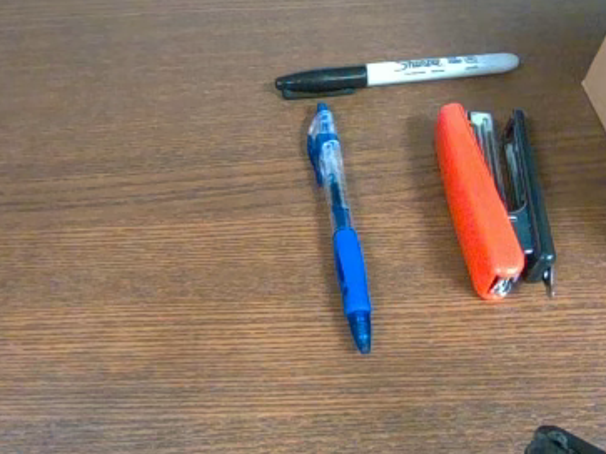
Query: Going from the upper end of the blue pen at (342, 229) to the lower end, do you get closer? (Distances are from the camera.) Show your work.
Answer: Ends: lower (368, 352); upper (315, 105)
Axis, upper to lower (right, down, forward): x=0.12, y=0.77, z=-0.63
Result: Yes
